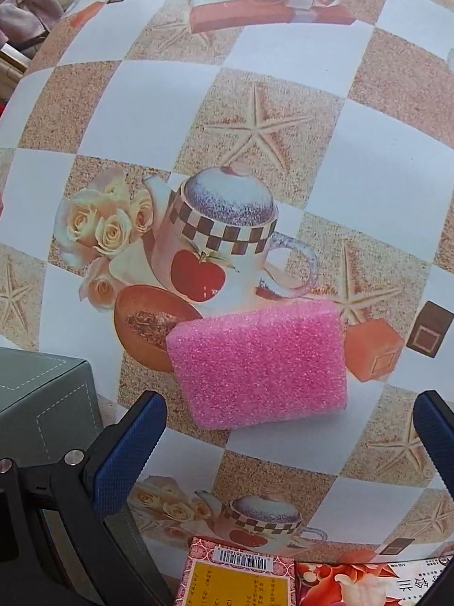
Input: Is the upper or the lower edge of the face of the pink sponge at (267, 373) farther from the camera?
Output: Lower
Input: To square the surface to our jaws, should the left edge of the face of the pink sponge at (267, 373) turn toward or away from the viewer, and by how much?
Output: Turn it 2° away from the viewer
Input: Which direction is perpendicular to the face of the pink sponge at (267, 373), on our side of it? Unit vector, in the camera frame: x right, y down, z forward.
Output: (-0.16, 0.20, -0.97)
